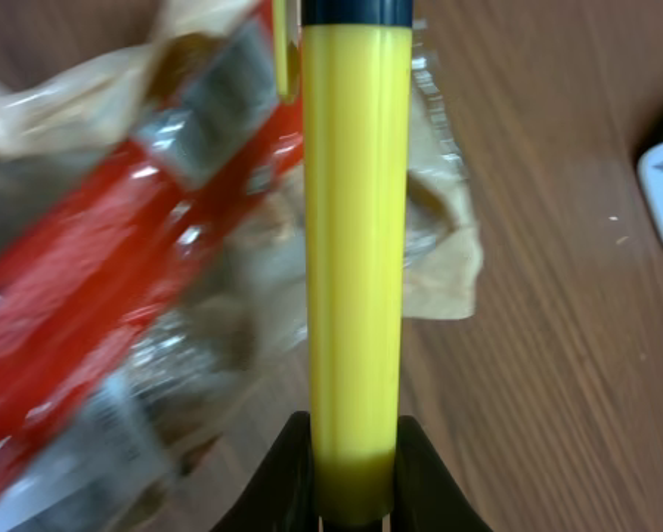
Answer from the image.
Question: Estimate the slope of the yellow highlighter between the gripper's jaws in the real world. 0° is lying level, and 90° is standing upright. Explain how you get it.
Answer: Ends: upper (353, 0); lower (357, 526)
Axis, lower to upper (right, down, forward): (-0.02, -0.96, -0.27)
Up: (0.54, -0.04, -0.84)
Result: 15°

